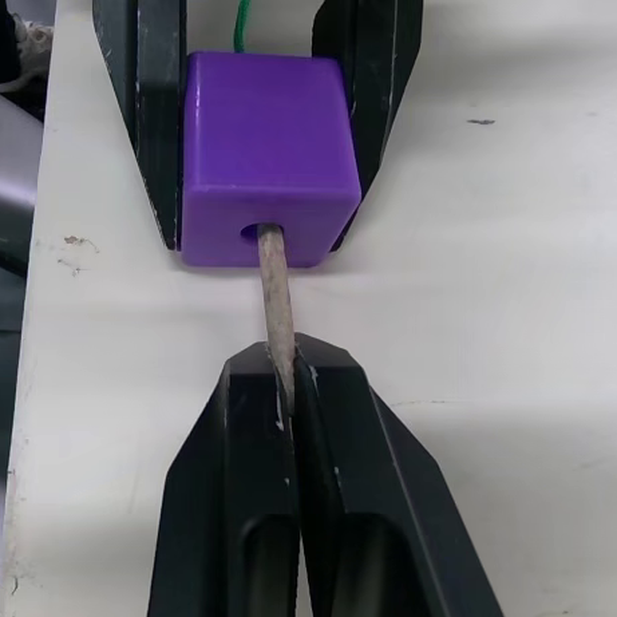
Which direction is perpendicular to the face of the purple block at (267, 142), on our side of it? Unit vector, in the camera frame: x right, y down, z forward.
(0.26, -0.33, -0.91)
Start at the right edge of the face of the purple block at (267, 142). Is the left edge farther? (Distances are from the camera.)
no
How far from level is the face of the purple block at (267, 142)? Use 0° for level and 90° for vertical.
7°
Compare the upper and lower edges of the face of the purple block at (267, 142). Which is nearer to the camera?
lower
